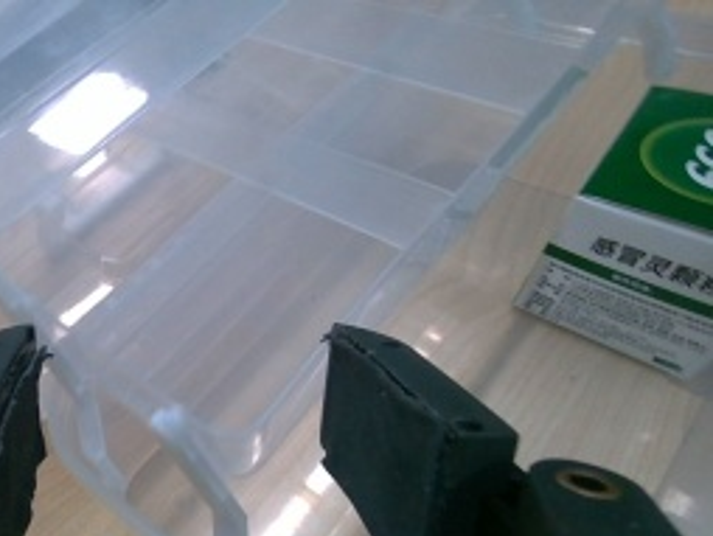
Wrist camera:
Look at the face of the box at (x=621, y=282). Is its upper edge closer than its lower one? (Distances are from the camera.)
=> Yep.
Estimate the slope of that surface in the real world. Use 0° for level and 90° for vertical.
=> 88 deg.
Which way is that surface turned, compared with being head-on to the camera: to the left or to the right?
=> Left.
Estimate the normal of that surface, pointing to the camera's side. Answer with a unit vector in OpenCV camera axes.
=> x=-0.50, y=0.60, z=-0.62
